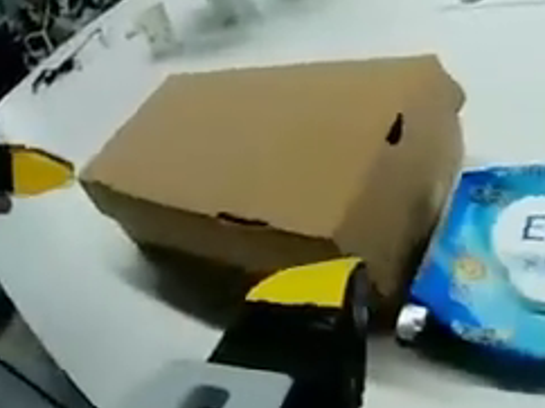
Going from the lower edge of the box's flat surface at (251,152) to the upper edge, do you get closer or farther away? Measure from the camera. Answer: Farther away
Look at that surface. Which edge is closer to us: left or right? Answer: Right
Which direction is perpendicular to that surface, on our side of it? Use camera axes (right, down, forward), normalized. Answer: [-0.47, -0.64, -0.61]
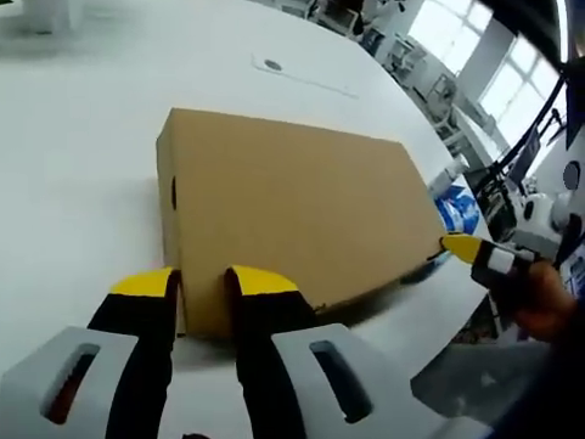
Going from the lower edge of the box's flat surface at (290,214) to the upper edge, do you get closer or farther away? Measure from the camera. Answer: Farther away
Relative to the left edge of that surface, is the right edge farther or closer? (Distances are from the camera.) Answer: Farther
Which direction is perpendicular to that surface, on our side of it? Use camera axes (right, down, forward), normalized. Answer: [0.51, -0.38, -0.77]
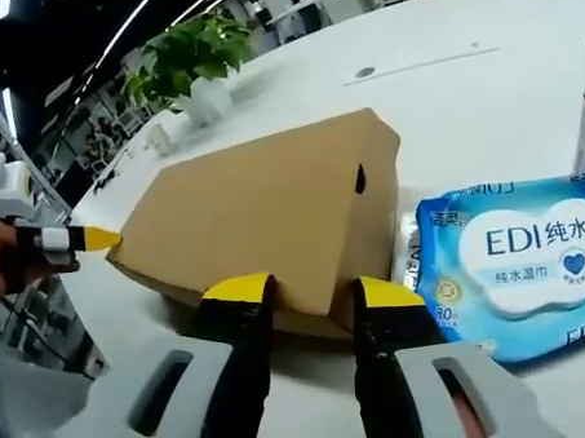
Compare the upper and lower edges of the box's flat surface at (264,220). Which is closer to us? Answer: Lower
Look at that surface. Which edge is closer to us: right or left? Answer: Right
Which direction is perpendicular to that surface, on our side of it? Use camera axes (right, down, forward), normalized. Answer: [-0.51, -0.53, -0.68]
